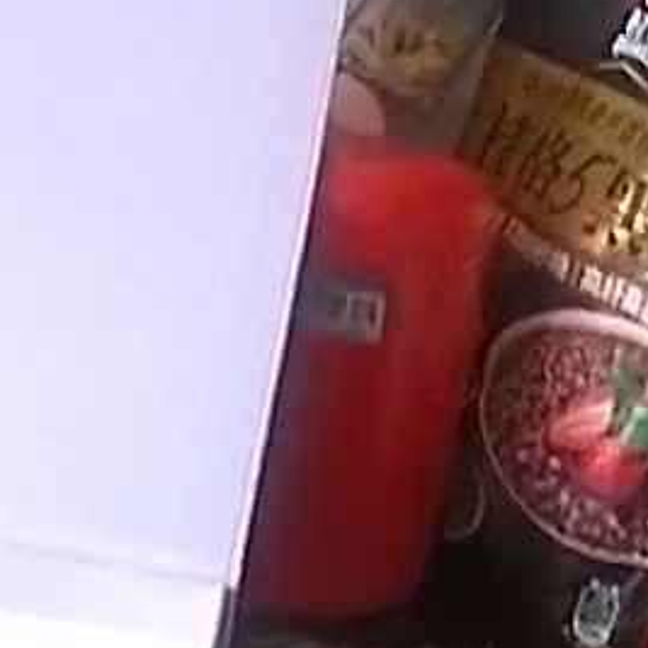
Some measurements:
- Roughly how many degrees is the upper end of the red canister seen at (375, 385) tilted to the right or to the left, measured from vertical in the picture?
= 10° right
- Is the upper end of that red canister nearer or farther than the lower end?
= nearer
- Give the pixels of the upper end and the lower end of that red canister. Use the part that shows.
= (416, 147) and (328, 625)
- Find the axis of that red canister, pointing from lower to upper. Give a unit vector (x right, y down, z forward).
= [0.17, -0.95, -0.26]
